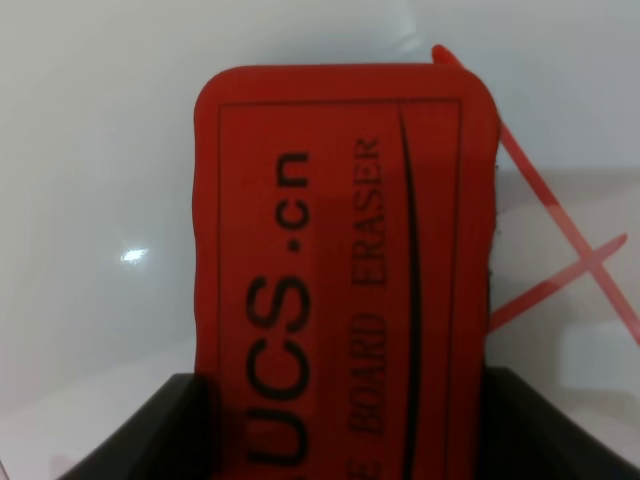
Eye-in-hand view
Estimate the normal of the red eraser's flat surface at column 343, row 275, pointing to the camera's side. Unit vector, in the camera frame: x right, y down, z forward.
[-0.11, 0.05, -0.99]
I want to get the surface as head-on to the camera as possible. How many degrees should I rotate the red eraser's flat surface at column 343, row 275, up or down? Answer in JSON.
{"turn": "up", "degrees": 6}
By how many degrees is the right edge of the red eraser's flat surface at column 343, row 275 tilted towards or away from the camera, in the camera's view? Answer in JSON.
{"direction": "towards", "degrees": 4}
